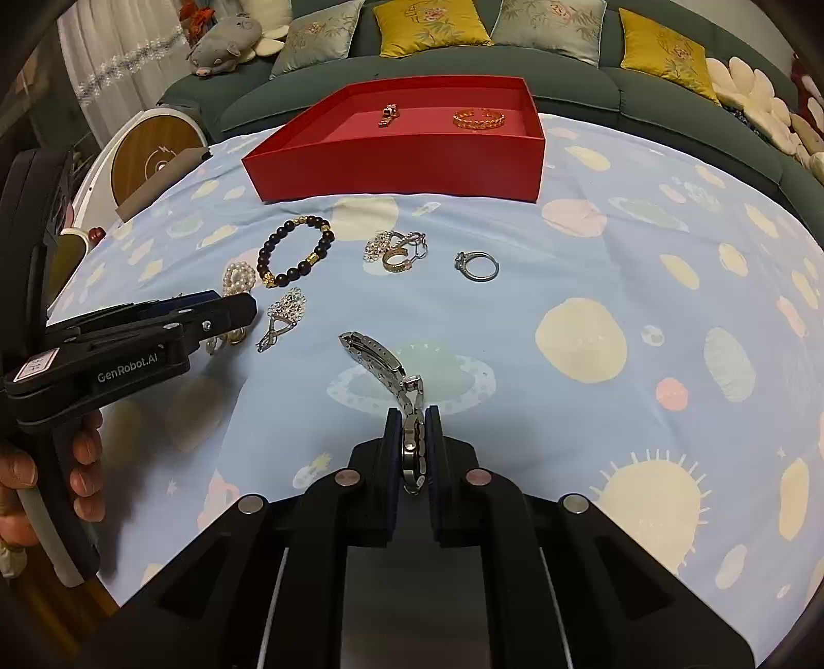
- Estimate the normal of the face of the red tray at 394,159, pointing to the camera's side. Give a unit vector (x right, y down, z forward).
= x=-0.23, y=0.84, z=-0.49
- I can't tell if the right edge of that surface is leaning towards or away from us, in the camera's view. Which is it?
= Towards
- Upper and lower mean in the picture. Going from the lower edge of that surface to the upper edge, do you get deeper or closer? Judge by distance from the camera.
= Closer
